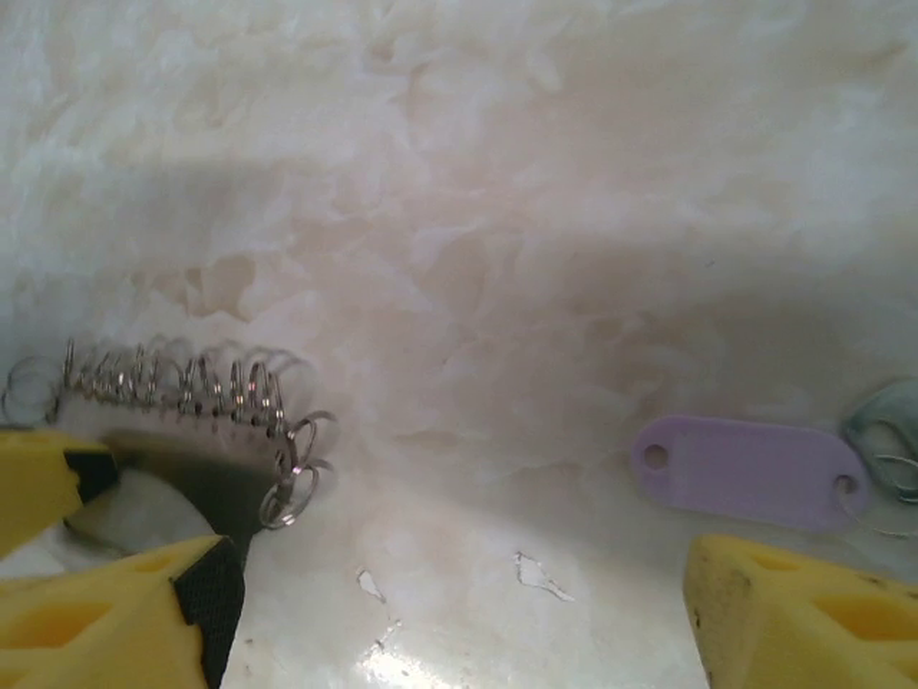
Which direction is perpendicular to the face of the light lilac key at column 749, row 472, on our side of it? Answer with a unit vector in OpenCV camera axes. x=-0.46, y=-0.21, z=-0.86
